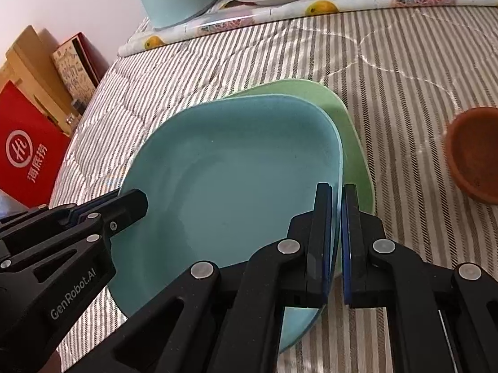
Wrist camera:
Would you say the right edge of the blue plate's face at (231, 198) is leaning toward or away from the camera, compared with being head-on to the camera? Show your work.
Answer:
Normal (right, down, forward): x=-0.42, y=-0.32, z=-0.85
Result: toward the camera
